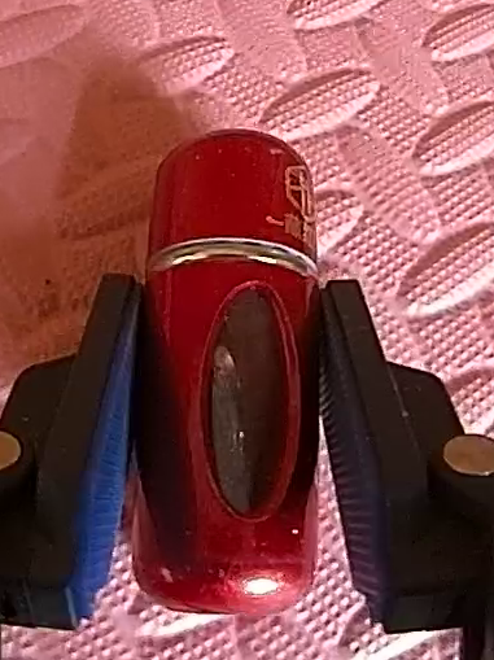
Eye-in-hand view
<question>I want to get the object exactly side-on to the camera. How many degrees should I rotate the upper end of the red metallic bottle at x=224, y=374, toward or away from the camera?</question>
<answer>turn it 14 degrees toward the camera</answer>
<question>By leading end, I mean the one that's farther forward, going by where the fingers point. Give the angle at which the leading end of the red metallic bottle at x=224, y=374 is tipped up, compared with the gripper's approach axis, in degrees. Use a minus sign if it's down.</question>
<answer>42</answer>
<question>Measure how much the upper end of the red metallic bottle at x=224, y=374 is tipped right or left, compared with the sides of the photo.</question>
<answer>0 degrees</answer>
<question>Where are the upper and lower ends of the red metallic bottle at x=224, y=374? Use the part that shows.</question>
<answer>x=225, y=131 and x=223, y=614</answer>
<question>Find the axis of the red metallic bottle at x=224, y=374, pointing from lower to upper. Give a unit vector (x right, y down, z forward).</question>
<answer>[-0.01, -0.96, 0.27]</answer>
